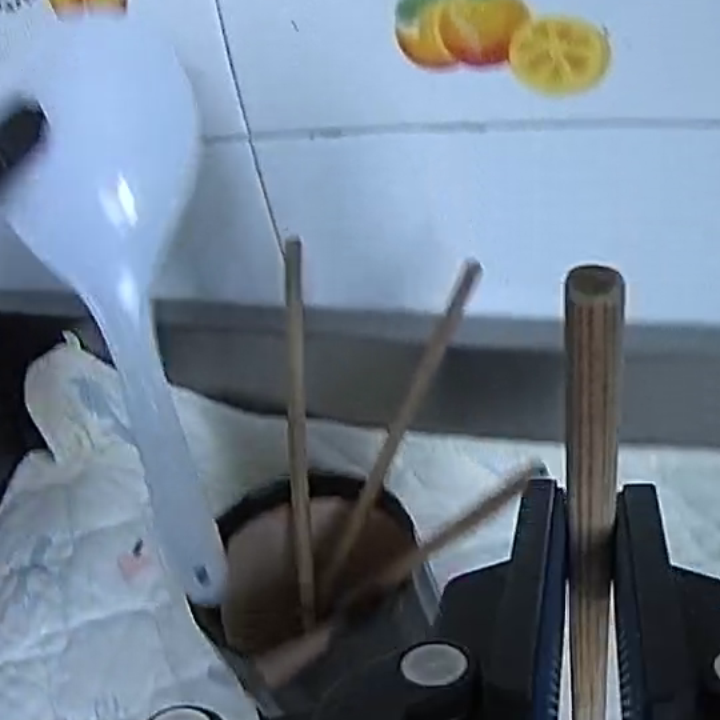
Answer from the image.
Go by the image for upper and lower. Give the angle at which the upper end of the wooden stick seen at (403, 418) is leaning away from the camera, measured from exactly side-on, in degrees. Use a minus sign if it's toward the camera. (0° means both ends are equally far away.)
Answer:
-14
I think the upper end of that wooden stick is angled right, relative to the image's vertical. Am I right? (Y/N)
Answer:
Y
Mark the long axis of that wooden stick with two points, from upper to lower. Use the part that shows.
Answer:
(478, 263) and (331, 575)
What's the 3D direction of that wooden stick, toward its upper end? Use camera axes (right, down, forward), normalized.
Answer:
[0.42, -0.89, -0.19]
